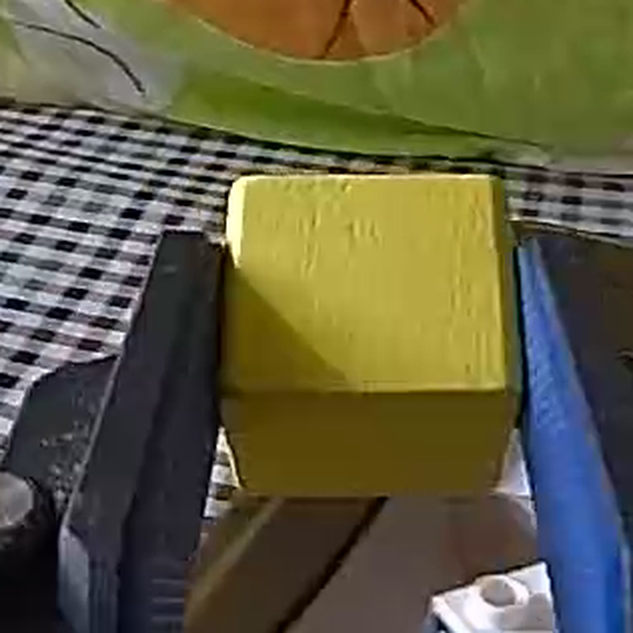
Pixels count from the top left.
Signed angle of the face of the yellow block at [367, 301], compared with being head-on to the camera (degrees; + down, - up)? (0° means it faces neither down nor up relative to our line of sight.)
-23
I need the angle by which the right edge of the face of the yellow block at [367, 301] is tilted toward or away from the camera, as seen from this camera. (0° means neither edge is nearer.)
toward by 1 degree
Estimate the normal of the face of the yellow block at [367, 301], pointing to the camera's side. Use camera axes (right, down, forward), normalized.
x=-0.05, y=-0.38, z=-0.92
